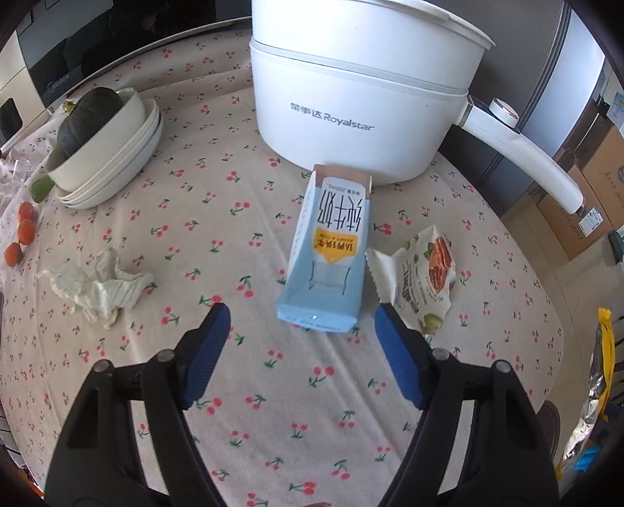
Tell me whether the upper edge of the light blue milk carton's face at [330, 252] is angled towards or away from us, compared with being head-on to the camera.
away from us

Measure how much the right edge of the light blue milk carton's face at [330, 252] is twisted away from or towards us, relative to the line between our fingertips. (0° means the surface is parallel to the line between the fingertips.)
2° away from us

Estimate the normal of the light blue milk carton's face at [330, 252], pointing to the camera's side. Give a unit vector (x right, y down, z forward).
(0.08, -0.49, -0.87)

